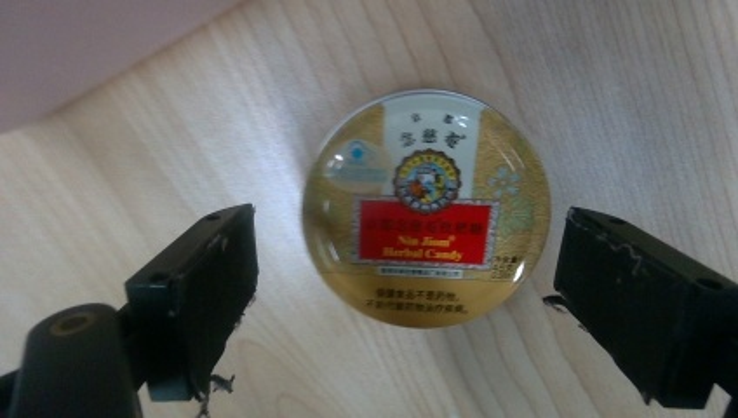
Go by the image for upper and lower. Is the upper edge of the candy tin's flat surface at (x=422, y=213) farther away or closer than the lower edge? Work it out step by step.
Normal (right, down, forward): [-0.06, 0.32, -0.95]
Result: closer
